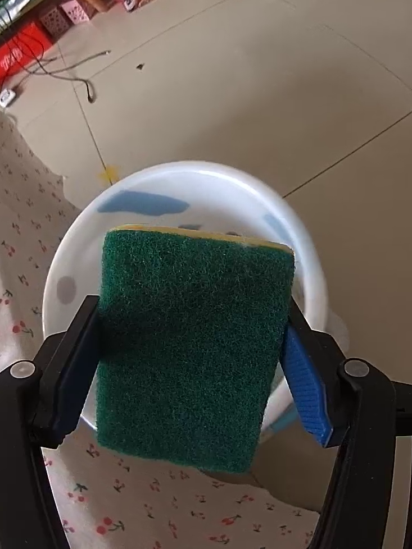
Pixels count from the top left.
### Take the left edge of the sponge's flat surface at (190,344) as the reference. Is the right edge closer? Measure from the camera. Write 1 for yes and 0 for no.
1

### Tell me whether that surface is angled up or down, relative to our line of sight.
down

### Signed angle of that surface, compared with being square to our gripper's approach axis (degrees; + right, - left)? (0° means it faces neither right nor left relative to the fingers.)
-9

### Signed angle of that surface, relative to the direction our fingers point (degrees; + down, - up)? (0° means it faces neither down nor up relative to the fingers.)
-15

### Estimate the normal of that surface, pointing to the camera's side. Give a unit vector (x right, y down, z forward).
[-0.10, 0.17, -0.98]

